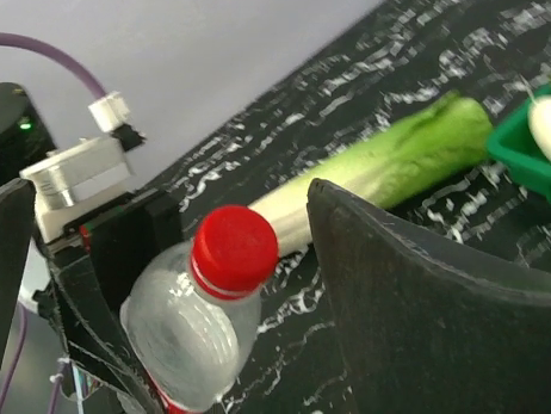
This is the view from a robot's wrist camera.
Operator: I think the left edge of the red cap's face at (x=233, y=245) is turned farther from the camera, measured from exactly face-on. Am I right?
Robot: nope
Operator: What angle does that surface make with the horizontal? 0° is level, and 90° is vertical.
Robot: 46 deg
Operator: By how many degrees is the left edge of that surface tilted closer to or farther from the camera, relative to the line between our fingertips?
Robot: 4 deg closer to the camera
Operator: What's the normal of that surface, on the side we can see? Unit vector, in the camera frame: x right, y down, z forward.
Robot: [0.26, -0.21, -0.94]
